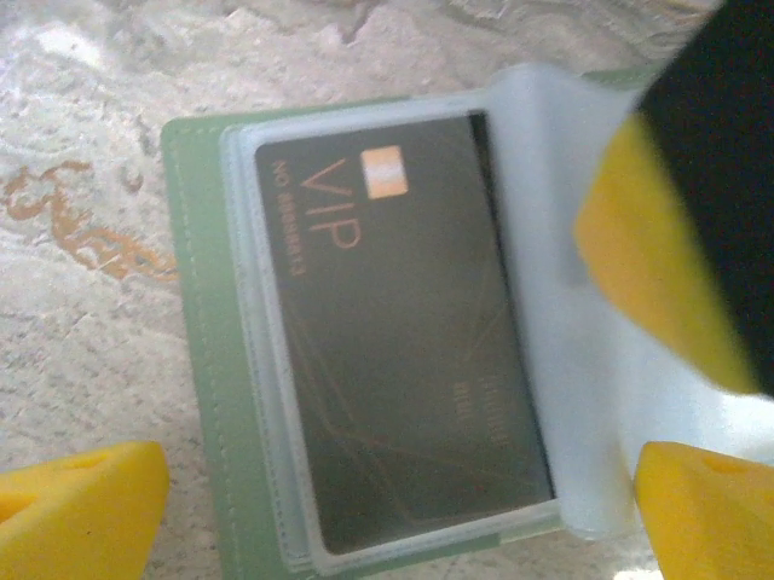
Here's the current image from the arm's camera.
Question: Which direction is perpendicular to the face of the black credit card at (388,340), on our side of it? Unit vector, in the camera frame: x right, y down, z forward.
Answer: [0.06, -0.11, -0.99]

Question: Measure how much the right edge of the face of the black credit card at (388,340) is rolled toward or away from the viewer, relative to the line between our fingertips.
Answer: 5° away.

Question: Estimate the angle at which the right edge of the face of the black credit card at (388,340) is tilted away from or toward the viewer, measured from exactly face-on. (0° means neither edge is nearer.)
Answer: 3° away.

